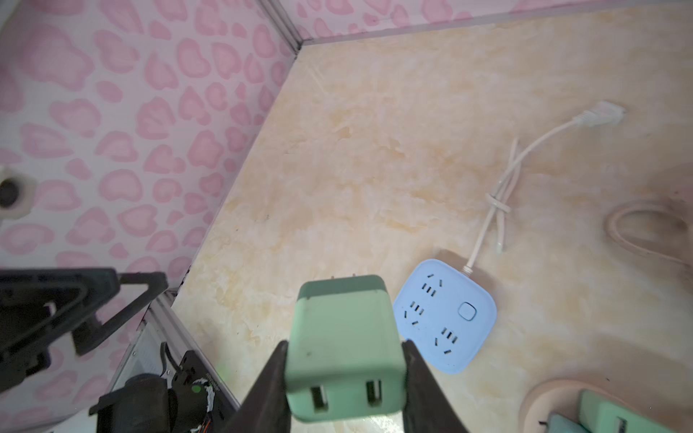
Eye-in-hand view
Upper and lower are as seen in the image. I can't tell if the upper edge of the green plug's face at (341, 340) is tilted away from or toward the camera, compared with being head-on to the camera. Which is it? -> Away
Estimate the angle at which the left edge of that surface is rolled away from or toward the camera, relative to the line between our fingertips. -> Away by 4°
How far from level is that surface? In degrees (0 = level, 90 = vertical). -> 45°
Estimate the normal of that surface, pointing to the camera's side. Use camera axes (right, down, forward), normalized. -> x=-0.07, y=-0.88, z=-0.47
